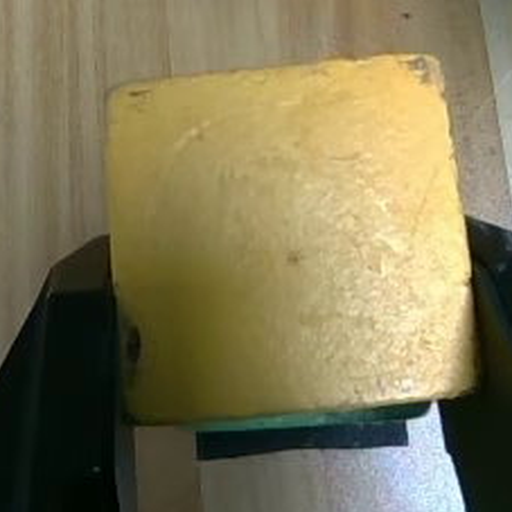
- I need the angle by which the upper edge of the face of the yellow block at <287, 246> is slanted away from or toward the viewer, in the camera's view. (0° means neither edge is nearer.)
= Away by 11 degrees
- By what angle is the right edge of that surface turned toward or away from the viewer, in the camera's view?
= Away by 2 degrees
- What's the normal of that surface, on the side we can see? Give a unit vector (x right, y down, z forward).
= x=0.01, y=-0.17, z=-0.98
